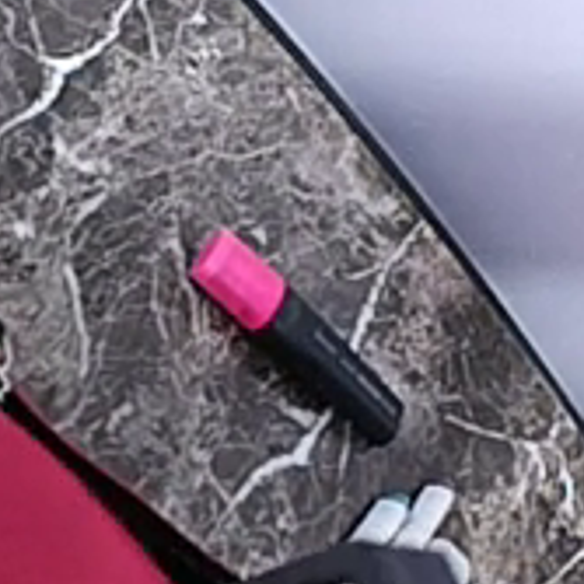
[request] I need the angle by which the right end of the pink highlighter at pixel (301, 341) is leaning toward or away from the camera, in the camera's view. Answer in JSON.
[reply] {"direction": "away", "degrees": 23}
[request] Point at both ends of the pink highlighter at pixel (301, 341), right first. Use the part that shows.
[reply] (398, 433) and (201, 251)
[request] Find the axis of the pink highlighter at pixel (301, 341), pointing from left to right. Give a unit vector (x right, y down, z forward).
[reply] (0.69, 0.63, 0.35)
